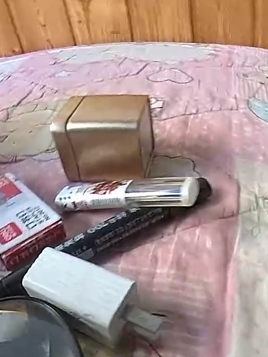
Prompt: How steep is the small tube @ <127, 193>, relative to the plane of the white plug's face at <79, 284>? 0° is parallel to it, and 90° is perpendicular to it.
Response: 13 degrees.

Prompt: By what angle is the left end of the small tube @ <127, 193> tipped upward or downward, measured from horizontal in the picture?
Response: 4 degrees down.

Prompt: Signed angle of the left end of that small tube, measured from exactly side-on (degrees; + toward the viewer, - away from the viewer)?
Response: -23

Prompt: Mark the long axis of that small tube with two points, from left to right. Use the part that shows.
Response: <54, 200> and <200, 191>

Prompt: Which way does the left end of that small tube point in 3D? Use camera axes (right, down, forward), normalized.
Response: (-0.93, 0.09, 0.35)

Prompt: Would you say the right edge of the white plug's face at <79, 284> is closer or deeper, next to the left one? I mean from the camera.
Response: Closer.

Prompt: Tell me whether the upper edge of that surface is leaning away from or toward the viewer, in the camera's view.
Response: Away.

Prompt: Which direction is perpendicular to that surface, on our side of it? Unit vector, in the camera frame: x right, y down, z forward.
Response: (-0.09, -0.74, -0.67)

